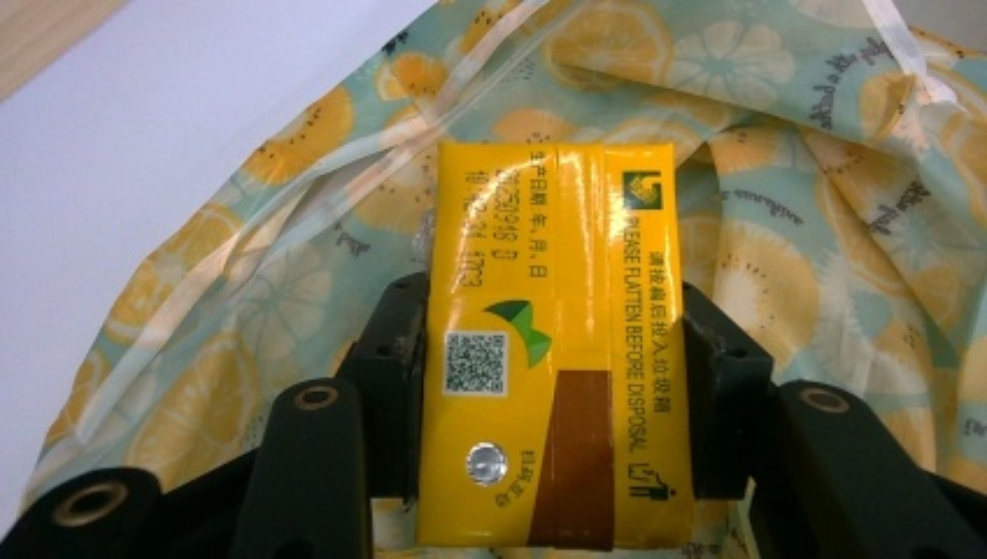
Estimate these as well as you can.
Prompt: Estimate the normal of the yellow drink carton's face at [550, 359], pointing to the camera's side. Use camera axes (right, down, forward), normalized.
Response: (-0.02, -0.27, -0.96)

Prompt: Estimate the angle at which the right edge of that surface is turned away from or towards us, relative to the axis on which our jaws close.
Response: Towards by 1 degree.

